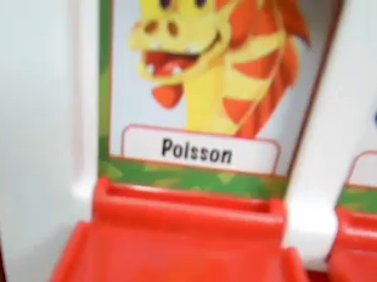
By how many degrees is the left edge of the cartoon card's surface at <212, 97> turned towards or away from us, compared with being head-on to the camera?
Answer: Towards us by 3 degrees.
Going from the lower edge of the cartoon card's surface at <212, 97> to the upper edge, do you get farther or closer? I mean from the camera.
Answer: Closer.
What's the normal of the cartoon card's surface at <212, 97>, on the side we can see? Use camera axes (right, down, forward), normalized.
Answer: (0.01, 0.29, -0.96)
